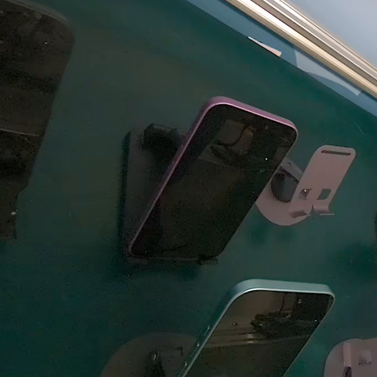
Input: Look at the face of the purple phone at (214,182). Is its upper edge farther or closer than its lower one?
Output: closer
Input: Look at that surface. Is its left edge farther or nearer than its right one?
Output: nearer
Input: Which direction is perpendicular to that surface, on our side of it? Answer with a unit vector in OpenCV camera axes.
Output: (0.12, 0.69, -0.72)
